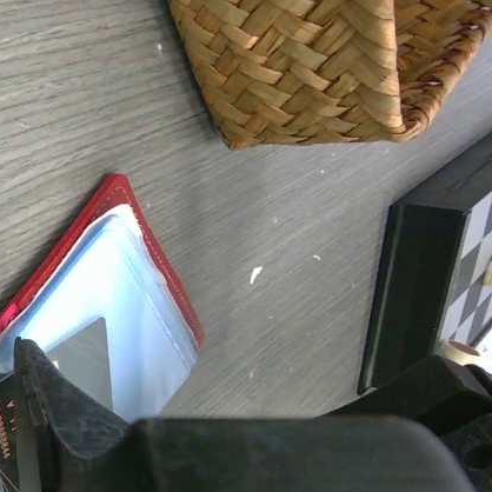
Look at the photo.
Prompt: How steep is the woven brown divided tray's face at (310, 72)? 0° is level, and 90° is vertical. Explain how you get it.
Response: Normal (right, down, forward): [-0.33, 0.78, -0.54]
Up: [0.86, 0.23, -0.46]
Result: 82 degrees.

